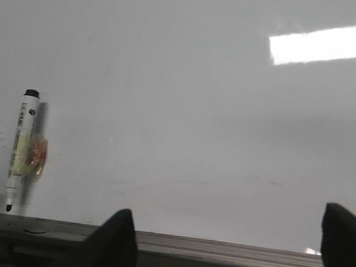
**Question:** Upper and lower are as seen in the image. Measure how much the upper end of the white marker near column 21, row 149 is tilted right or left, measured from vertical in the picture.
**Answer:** Right by 11 degrees

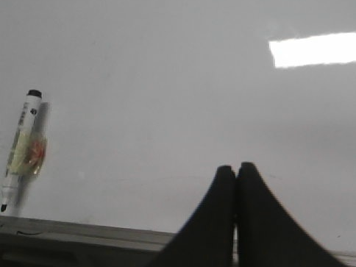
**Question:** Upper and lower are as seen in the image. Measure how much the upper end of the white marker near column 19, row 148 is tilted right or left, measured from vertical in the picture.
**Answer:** Right by 14 degrees

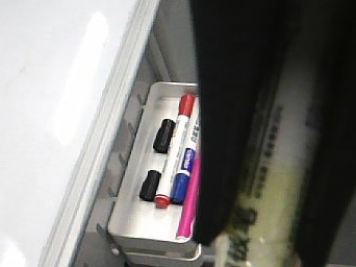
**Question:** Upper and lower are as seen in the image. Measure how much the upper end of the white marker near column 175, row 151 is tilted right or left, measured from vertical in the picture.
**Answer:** Right by 15 degrees

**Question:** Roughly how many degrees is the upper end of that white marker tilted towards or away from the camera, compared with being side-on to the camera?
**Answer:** Away by 33 degrees

